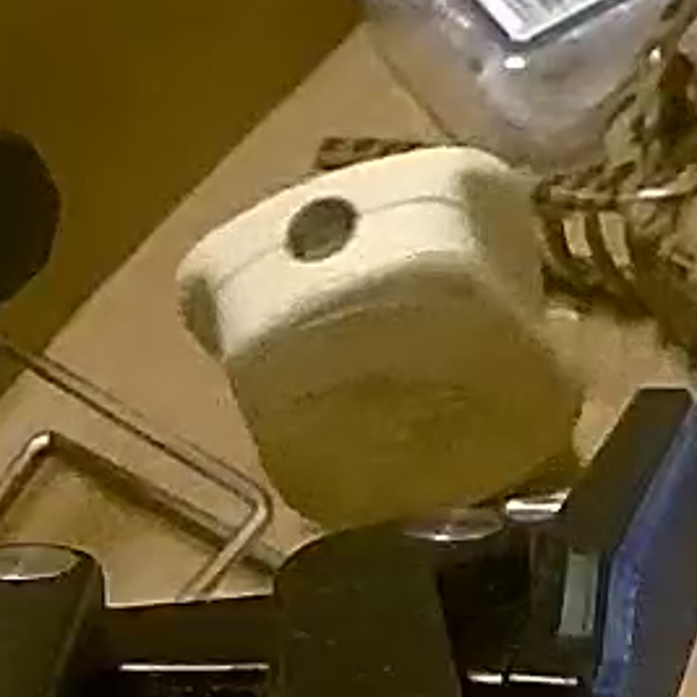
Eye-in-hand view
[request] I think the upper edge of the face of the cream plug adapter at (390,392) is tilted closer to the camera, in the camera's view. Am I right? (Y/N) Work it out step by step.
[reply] Normal (right, down, forward): [0.12, 0.65, -0.75]
Result: Y
